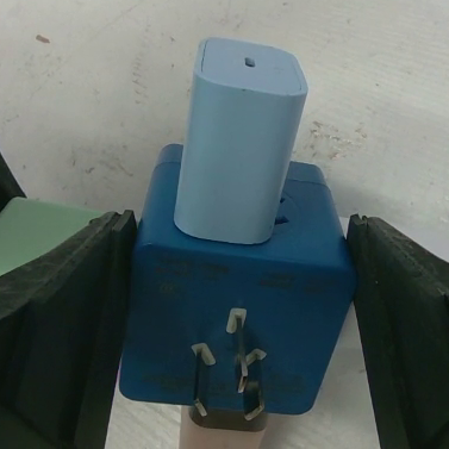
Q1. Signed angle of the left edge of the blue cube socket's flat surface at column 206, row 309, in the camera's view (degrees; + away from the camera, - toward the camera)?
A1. 4

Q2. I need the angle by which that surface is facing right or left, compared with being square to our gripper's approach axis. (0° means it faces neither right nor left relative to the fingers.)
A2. right by 1°

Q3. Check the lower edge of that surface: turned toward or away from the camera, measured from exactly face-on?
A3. away

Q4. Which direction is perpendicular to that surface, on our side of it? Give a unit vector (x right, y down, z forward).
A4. (-0.03, 0.50, -0.87)

